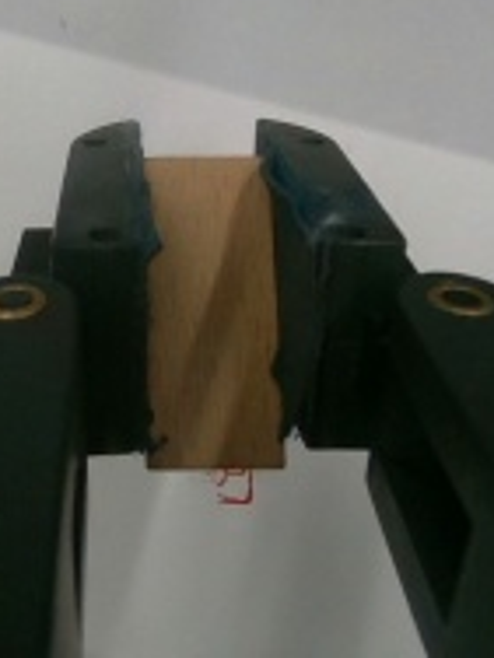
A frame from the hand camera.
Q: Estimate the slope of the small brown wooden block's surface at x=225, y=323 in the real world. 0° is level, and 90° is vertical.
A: 2°
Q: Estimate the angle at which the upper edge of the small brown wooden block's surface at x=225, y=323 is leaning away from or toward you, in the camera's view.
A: away by 9°
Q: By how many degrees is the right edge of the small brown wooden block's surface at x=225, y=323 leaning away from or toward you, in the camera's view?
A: away by 6°
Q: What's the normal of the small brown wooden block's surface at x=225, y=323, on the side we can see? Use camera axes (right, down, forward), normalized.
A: x=0.14, y=-0.15, z=-0.98
